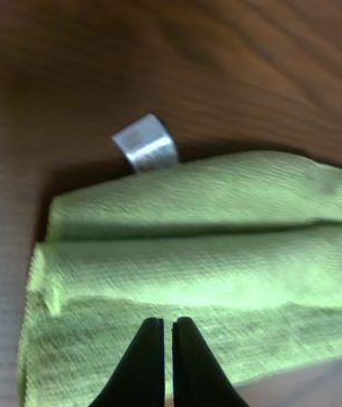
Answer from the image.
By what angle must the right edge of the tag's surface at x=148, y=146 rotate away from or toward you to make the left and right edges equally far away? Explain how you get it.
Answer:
Normal (right, down, forward): (0.46, 0.26, -0.85)
Result: turn it 24° toward me
